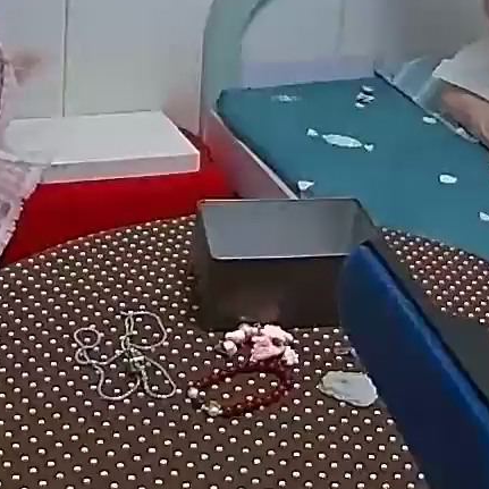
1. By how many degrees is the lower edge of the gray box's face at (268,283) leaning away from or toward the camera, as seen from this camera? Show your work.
Normal (right, down, forward): x=0.15, y=0.51, z=-0.85
Result: 35 degrees away
